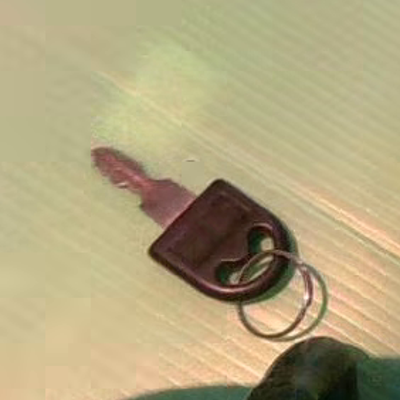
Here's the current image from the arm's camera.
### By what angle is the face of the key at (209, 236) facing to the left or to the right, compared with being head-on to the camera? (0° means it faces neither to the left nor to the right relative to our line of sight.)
left by 10 degrees

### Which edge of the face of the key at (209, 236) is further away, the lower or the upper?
upper

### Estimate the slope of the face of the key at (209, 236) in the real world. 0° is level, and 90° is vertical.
8 degrees

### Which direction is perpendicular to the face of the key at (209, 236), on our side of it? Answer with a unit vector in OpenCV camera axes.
(-0.16, -0.50, -0.85)

